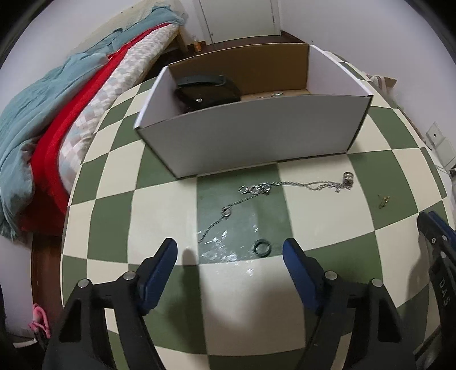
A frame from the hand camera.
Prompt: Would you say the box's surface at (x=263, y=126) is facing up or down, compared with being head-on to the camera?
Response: down

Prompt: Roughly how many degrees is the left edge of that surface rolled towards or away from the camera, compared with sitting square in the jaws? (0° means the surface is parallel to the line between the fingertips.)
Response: towards the camera by 5 degrees

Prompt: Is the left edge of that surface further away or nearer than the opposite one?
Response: nearer

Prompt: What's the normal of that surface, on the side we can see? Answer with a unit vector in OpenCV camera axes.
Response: x=0.08, y=0.87, z=-0.49

